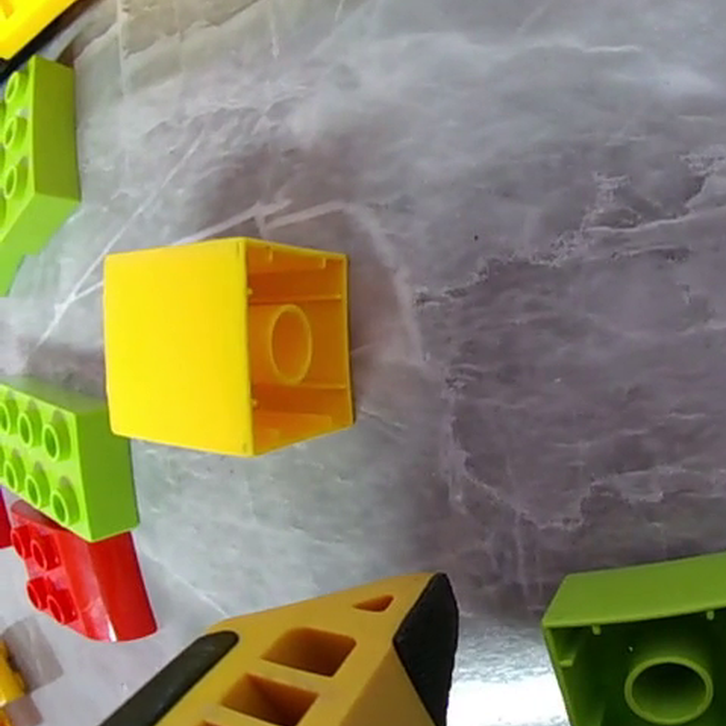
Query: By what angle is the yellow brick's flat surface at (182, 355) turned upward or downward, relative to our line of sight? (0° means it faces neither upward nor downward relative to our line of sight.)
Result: 5 deg downward.
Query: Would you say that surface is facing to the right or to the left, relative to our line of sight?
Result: To the left.
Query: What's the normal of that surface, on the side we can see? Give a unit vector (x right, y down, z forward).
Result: [-0.49, 0.08, -0.87]
